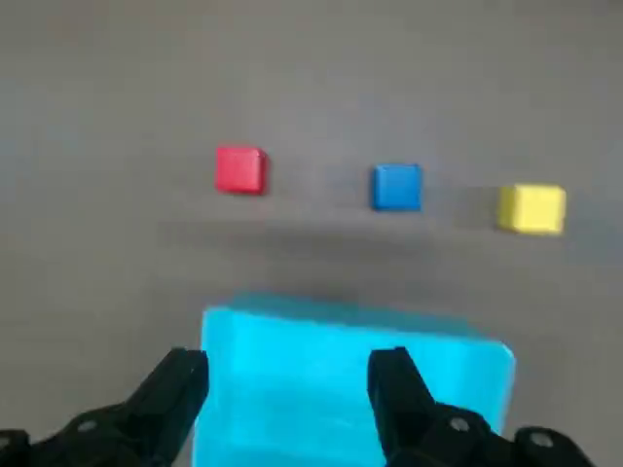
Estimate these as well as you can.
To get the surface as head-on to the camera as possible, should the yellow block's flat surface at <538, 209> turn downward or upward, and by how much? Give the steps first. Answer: Normal (right, down, forward): [-0.07, 0.10, -0.99]
Result: Turn it up by 3°
